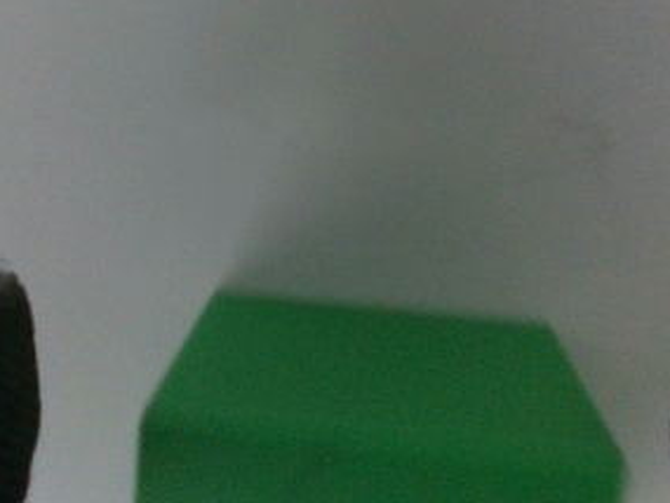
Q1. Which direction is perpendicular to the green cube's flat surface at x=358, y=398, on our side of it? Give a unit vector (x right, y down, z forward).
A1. x=0.11, y=-0.92, z=-0.38

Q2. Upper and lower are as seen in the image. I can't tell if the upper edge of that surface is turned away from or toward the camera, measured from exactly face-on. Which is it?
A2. away

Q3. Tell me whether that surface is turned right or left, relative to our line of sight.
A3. right

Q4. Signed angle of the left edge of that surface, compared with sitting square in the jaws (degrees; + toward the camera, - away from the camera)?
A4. 5

